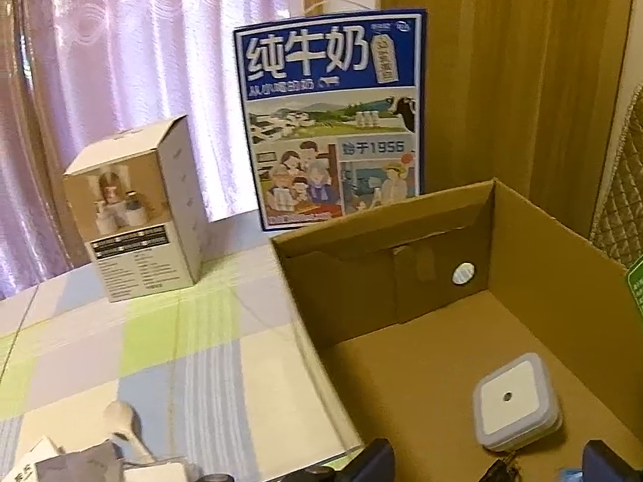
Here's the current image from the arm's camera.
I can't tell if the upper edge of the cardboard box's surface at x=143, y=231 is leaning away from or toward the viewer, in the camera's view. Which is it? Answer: toward the viewer
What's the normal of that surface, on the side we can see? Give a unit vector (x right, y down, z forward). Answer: x=0.02, y=0.50, z=-0.87
